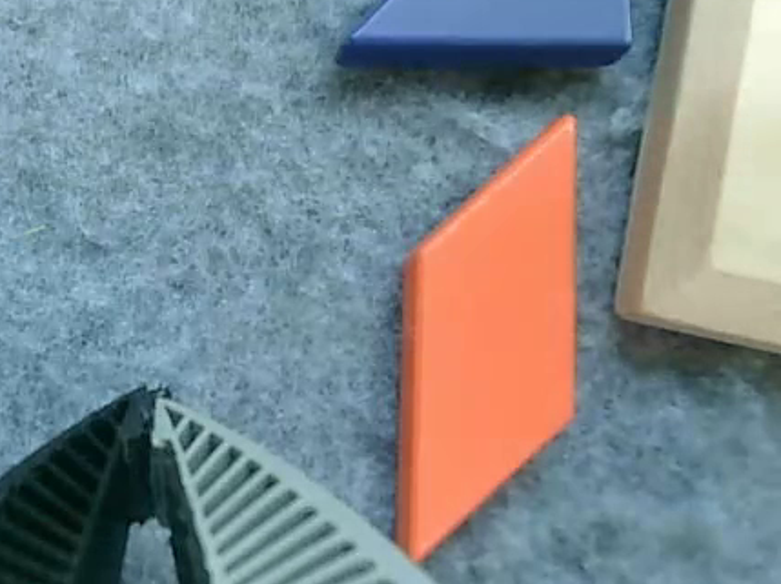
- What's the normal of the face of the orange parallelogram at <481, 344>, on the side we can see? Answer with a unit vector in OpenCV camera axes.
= [0.26, -0.07, -0.96]
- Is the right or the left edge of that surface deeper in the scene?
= right
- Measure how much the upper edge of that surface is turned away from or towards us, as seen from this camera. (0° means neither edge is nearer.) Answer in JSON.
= {"direction": "away", "degrees": 1}
